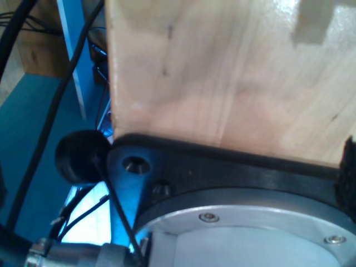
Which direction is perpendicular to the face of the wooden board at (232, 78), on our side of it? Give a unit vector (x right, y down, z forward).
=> (-0.13, 0.69, -0.71)
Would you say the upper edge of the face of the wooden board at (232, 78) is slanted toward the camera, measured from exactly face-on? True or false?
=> True.
